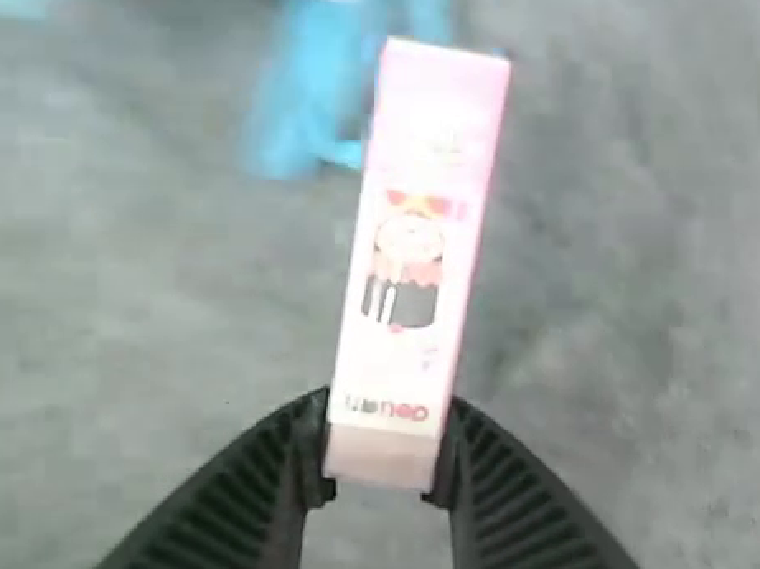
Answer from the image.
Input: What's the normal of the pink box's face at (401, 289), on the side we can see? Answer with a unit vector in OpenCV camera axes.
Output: [-0.01, 0.18, -0.98]
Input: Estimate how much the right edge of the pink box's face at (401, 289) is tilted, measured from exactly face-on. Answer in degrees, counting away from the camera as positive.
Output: 1
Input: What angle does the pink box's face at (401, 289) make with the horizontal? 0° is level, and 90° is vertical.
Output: 11°
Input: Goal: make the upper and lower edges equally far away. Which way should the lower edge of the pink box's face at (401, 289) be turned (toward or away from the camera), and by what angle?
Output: Turn it 11° toward the camera
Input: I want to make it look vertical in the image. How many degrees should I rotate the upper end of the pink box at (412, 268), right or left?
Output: Turn it 9° left
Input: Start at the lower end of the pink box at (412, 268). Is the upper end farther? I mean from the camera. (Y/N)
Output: N
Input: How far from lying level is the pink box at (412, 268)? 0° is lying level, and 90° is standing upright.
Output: 6°
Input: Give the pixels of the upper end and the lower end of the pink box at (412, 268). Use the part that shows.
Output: (448, 48) and (377, 483)
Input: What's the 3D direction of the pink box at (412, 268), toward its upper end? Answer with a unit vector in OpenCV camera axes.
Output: [0.15, -0.97, -0.19]
